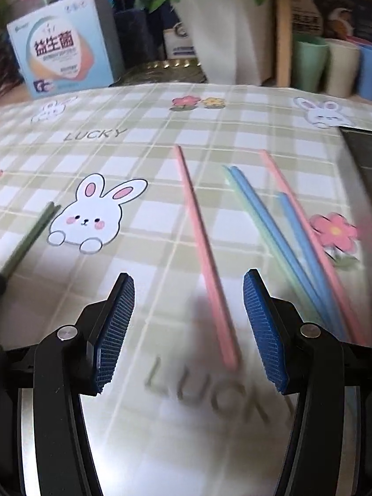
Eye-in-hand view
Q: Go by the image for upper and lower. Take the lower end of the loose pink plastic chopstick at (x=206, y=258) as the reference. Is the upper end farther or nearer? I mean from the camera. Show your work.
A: Ends: upper (x=177, y=145); lower (x=234, y=371)
Axis, lower to upper (right, down, forward): [-0.16, -0.78, 0.60]
Result: farther
